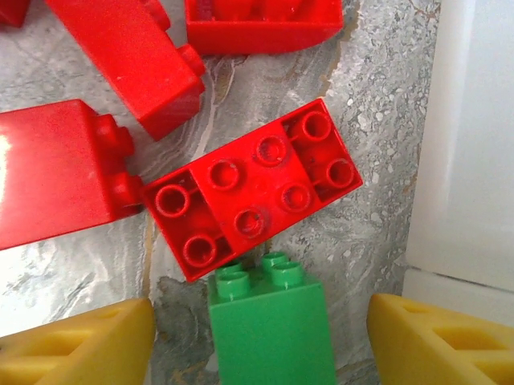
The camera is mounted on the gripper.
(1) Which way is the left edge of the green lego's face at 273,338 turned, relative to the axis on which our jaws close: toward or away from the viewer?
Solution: toward
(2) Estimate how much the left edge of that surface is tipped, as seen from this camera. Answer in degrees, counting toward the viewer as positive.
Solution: 14
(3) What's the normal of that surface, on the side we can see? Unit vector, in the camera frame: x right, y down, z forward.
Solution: x=0.18, y=-0.03, z=-0.98
